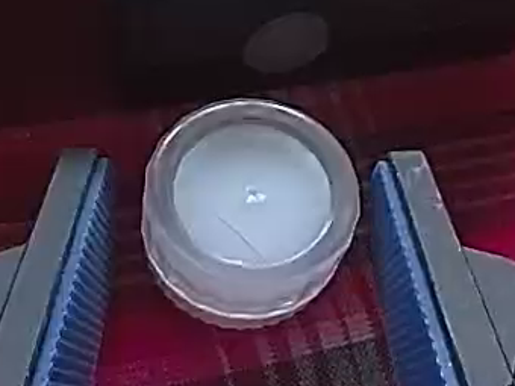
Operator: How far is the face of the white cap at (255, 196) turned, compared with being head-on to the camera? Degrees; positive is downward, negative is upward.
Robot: -18
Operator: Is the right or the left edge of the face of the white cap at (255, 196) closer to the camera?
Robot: The left edge.
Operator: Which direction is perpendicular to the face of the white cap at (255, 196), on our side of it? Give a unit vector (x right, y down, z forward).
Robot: x=0.14, y=-0.32, z=-0.94
